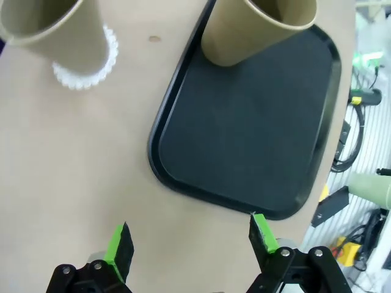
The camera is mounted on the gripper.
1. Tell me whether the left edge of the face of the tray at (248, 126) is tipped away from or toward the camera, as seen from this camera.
Toward
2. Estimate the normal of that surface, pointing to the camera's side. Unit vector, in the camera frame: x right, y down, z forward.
[0.20, 0.06, -0.98]
